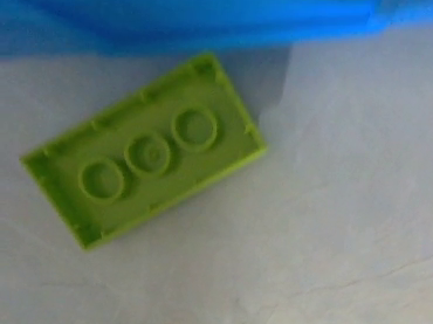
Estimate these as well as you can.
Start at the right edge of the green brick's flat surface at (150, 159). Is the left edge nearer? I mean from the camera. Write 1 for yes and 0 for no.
0
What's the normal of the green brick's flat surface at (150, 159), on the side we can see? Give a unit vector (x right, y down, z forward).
x=-0.27, y=-0.02, z=-0.96
